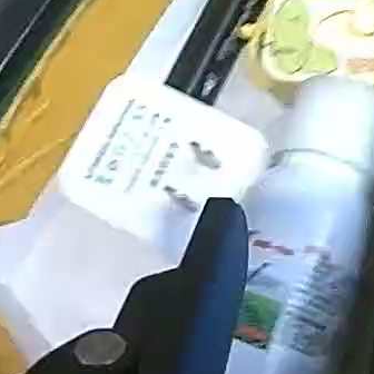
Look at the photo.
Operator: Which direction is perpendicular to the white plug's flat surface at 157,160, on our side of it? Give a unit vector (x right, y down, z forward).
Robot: (-0.32, -0.08, -0.94)
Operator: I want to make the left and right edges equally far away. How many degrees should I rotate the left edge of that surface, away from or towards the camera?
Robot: Turn it 21° towards the camera
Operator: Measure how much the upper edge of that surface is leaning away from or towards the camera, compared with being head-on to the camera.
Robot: 7° away from the camera
